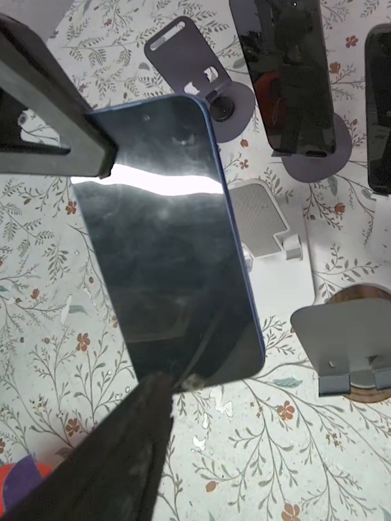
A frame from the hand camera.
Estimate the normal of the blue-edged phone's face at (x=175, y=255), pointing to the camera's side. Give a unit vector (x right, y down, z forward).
[-0.29, 0.39, -0.87]
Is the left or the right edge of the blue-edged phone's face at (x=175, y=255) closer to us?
the right edge
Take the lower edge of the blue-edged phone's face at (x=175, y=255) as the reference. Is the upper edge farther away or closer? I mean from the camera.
closer
